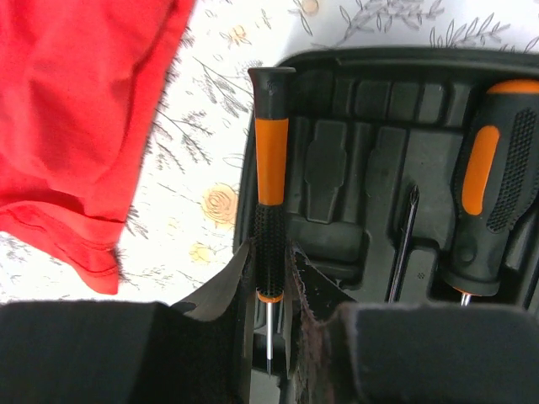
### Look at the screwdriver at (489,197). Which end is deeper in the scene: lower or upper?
lower

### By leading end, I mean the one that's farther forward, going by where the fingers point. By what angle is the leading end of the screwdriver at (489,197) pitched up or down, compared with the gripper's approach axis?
up by 58 degrees

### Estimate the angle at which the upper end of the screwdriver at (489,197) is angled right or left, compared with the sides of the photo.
right by 12 degrees

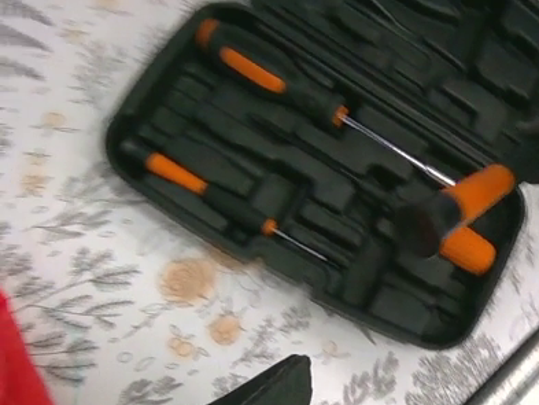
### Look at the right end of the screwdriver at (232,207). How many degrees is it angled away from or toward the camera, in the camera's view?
toward by 8 degrees

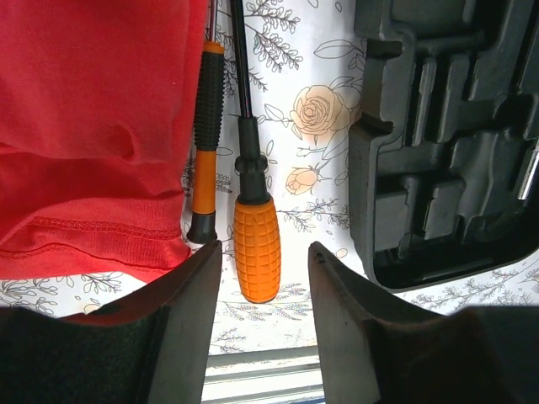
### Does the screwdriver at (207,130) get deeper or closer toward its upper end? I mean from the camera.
closer

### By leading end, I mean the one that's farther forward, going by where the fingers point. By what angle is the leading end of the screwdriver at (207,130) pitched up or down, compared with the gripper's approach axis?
up by 62 degrees

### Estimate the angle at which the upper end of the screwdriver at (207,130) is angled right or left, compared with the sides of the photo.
right by 3 degrees

